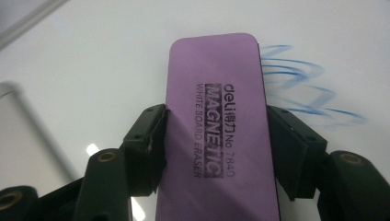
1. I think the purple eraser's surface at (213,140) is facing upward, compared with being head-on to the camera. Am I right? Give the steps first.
Normal (right, down, forward): x=-0.14, y=-0.32, z=-0.94
Result: yep
